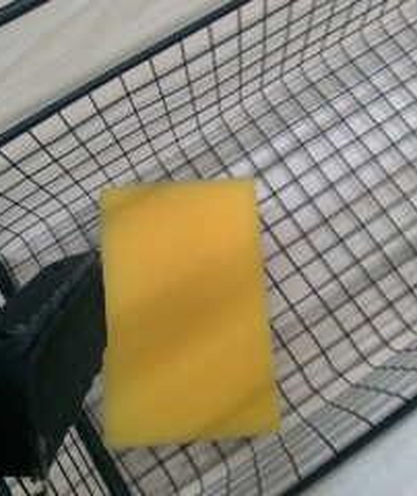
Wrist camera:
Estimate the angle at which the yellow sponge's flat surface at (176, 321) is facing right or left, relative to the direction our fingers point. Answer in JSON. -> {"direction": "none", "degrees": 0}
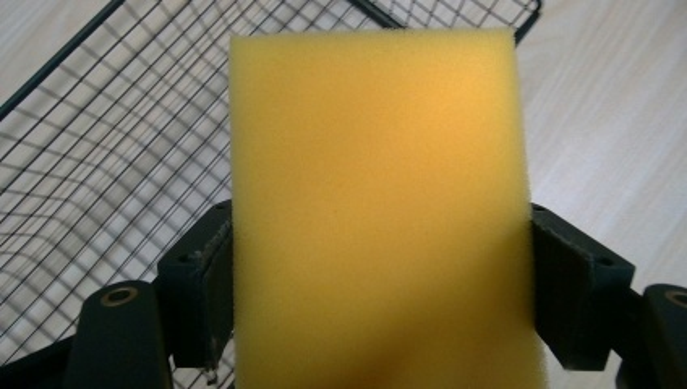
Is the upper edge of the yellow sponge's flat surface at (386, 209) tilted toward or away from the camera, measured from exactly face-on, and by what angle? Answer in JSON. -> {"direction": "none", "degrees": 0}
